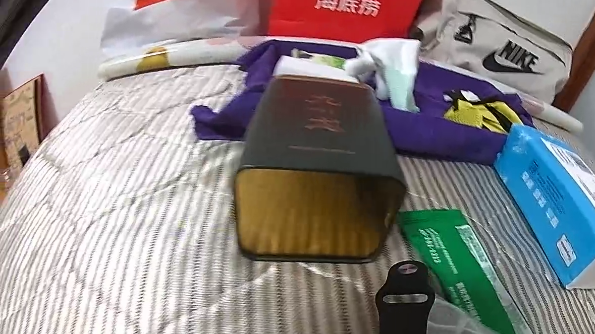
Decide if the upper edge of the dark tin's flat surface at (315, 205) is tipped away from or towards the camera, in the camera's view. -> towards the camera
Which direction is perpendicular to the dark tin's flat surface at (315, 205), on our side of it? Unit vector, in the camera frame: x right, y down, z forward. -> x=-0.04, y=0.58, z=-0.81
